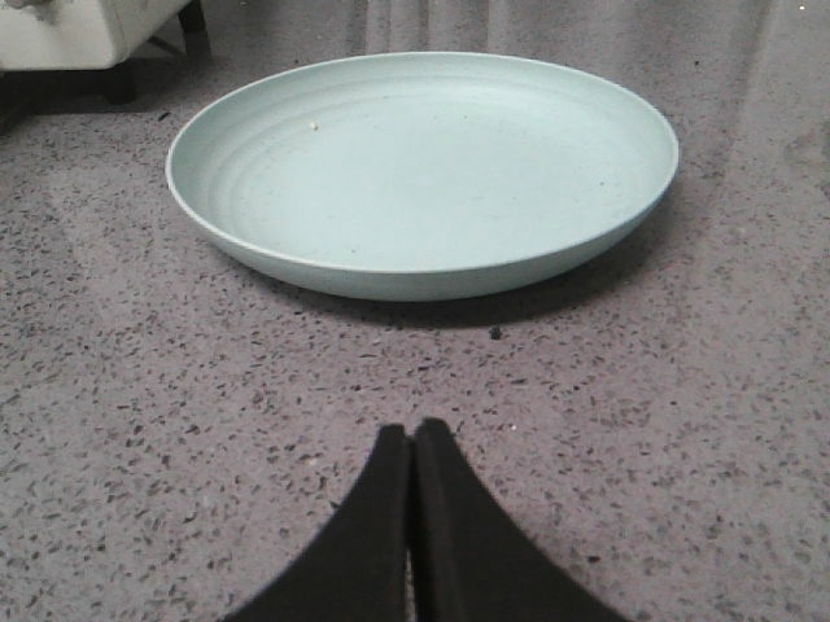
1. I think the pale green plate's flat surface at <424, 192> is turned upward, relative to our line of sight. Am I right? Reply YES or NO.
YES
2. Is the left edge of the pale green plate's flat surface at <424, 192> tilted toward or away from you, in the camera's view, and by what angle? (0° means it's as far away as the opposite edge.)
2° away from me
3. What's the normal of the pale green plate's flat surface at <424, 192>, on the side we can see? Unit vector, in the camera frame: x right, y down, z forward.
(-0.02, -0.76, -0.65)
